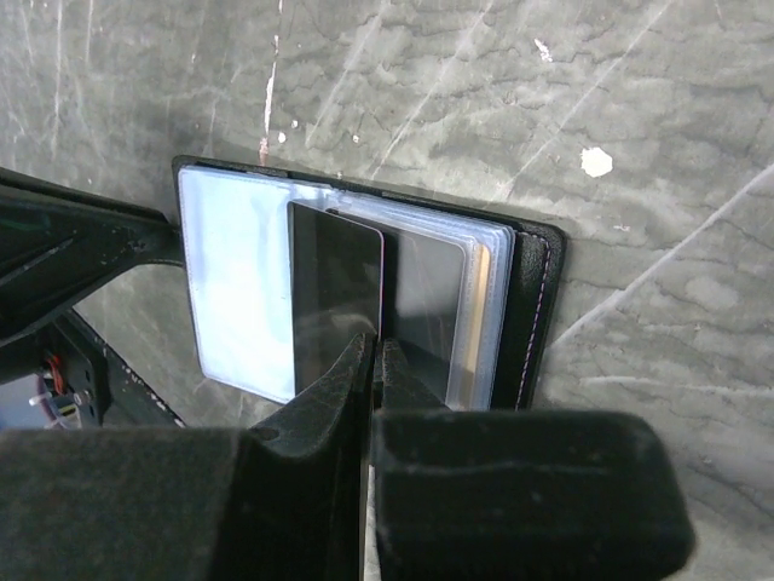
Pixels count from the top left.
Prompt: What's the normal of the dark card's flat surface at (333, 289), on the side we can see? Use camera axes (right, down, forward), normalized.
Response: (-0.61, 0.28, -0.74)

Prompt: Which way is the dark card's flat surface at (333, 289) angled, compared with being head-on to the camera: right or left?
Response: left

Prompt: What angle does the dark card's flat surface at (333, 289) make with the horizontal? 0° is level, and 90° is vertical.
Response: 1 degree

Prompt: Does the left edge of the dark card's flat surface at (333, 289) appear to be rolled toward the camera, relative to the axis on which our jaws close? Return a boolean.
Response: false

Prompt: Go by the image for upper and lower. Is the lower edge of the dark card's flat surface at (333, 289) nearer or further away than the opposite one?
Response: further away

